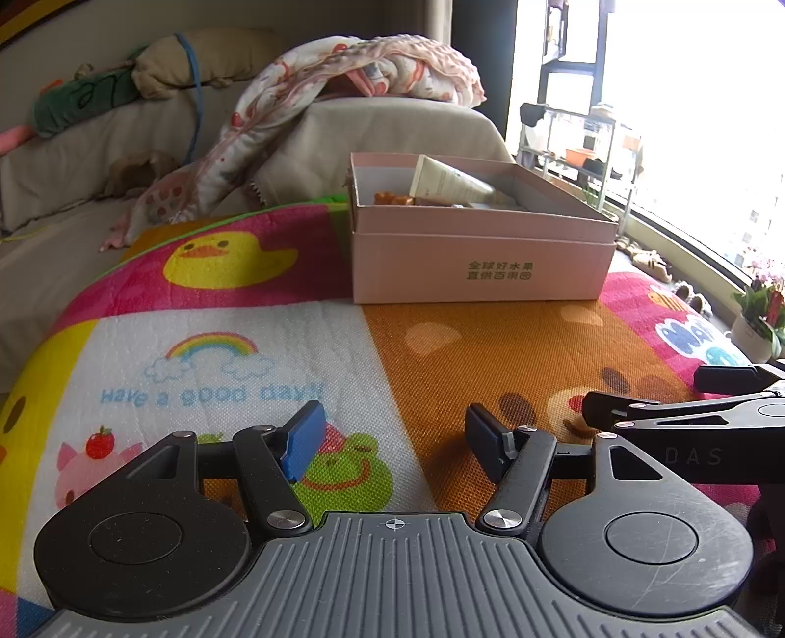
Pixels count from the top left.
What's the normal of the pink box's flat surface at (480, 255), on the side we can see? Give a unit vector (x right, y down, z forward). (0.12, 0.56, -0.82)
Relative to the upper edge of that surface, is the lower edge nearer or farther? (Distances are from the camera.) Farther.
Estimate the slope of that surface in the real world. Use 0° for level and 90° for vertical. 89°.
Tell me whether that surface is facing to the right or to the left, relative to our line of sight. Right.
